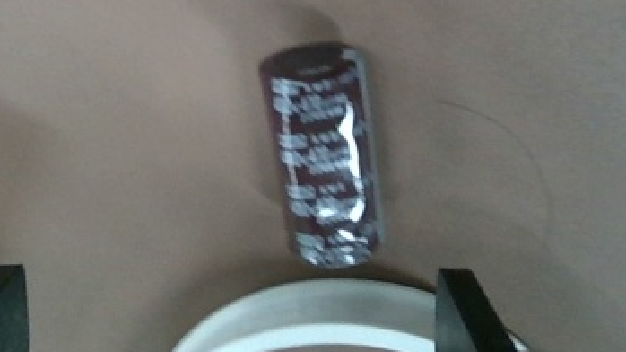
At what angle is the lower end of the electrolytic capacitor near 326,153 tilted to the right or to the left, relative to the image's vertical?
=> To the right by 8 deg
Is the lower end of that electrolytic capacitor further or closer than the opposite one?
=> Further
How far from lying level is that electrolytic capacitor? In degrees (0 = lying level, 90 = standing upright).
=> 2 deg
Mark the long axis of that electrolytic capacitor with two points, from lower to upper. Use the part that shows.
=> 343,268 and 311,44
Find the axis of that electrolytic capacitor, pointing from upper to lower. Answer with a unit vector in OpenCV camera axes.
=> [0.13, 0.88, 0.46]
